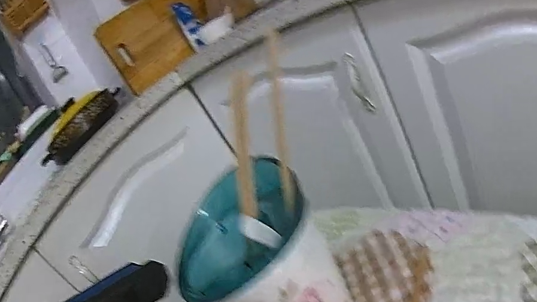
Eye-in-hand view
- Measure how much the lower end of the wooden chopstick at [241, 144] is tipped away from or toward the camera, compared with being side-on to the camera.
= toward the camera by 2°
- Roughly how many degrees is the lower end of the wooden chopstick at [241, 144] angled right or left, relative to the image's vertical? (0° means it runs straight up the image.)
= right by 5°
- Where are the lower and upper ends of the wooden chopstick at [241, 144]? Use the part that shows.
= [250, 218] and [237, 71]
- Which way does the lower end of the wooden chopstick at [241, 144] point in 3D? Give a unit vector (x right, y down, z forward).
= x=0.12, y=0.99, z=0.00
